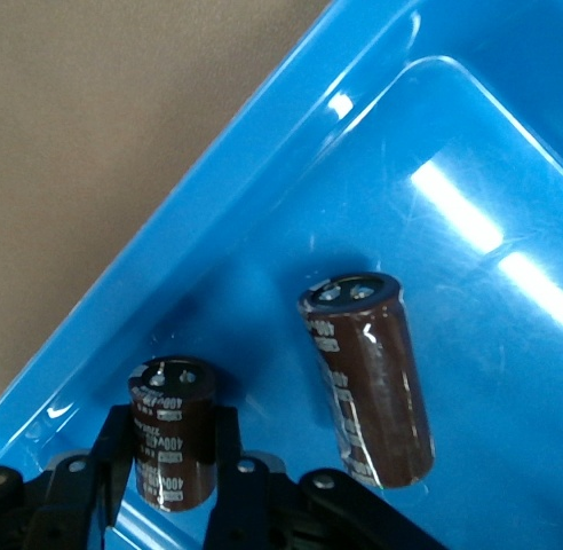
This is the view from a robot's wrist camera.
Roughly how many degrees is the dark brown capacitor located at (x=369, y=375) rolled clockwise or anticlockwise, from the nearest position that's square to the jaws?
anticlockwise by 18 degrees

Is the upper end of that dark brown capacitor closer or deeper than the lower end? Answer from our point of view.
closer

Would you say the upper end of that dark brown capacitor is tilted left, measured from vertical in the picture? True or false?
true

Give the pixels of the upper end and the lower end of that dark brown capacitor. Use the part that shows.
(x=342, y=276) and (x=398, y=486)

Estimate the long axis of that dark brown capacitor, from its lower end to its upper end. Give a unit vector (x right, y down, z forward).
(-0.28, -0.92, -0.26)

